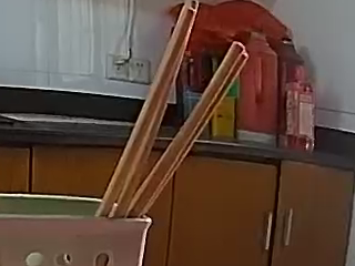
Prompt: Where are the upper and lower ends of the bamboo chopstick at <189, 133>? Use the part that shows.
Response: <243, 45> and <130, 219>

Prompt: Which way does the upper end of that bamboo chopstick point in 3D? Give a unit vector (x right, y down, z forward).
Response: (0.57, -0.82, 0.05)

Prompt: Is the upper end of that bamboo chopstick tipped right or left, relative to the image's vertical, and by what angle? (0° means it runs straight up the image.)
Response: Right by 33°

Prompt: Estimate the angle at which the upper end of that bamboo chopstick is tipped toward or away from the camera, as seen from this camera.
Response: Away from the camera by 3°

